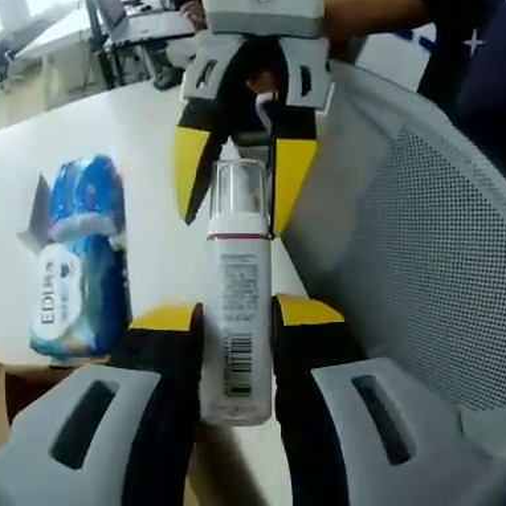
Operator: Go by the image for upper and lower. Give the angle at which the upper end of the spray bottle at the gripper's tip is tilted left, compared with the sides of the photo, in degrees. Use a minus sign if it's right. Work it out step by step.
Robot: Ends: upper 239,160; lower 238,425
Result: 0
